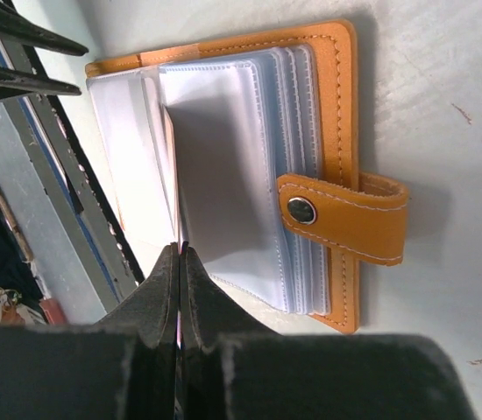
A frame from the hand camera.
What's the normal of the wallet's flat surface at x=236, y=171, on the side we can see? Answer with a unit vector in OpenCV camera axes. [-0.67, 0.44, -0.60]
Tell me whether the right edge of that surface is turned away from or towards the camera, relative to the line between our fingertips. Towards the camera
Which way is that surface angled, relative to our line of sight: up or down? Down
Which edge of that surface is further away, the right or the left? The left edge
